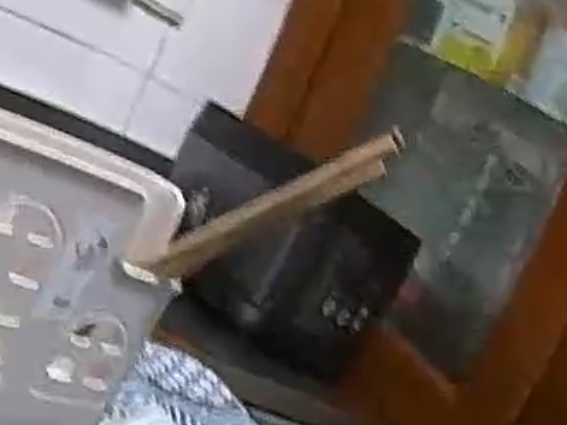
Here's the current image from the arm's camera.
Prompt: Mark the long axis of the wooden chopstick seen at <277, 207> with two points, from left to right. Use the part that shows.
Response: <146, 272> and <405, 144>

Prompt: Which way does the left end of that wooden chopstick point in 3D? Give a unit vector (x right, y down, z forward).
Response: (-0.88, 0.45, 0.14)

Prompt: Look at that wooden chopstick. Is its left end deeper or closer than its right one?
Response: deeper

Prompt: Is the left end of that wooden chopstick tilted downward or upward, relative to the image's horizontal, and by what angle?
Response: down by 26°

